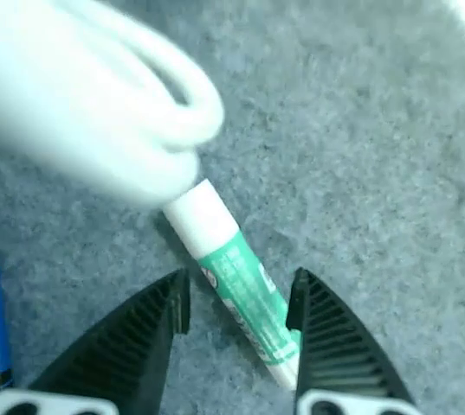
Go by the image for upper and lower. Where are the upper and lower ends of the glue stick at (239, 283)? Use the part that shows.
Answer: (183, 192) and (302, 384)
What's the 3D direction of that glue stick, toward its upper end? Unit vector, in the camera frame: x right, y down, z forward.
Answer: (-0.51, -0.85, -0.16)
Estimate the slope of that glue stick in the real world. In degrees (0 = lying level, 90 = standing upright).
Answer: 1°.
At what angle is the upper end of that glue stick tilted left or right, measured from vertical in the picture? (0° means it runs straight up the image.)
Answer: Left by 32°.
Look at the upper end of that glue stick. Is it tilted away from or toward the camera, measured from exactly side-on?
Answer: Toward.
